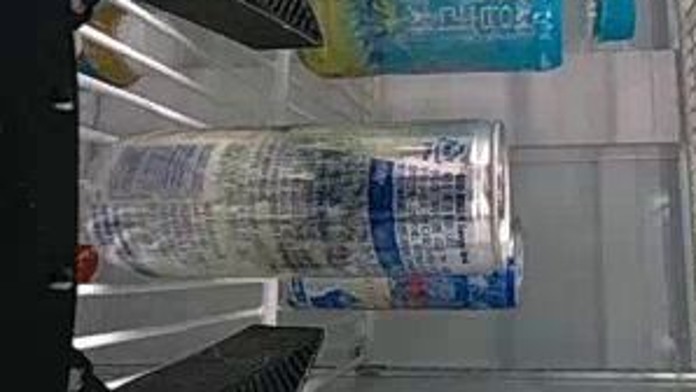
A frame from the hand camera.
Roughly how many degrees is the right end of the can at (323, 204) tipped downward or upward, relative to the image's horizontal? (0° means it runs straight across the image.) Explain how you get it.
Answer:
Ends: right (510, 200); left (85, 210)
Result: 1 deg up
